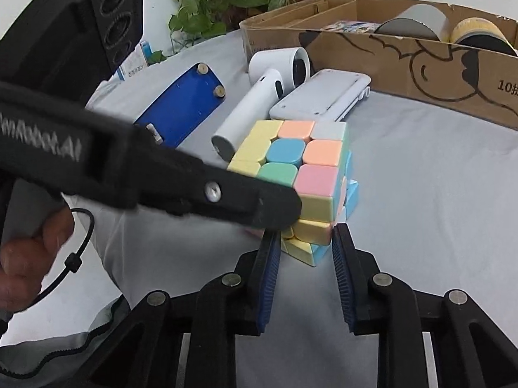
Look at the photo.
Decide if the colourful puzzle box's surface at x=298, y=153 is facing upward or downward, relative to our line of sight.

up

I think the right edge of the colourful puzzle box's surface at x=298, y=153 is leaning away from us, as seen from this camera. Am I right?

no

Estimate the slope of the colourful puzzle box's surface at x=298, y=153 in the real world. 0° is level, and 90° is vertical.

3°

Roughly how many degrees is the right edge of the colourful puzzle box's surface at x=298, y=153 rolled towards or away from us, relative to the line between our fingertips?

towards by 7°

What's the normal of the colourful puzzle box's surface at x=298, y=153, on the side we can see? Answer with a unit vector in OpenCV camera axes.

(-0.24, -0.60, -0.76)

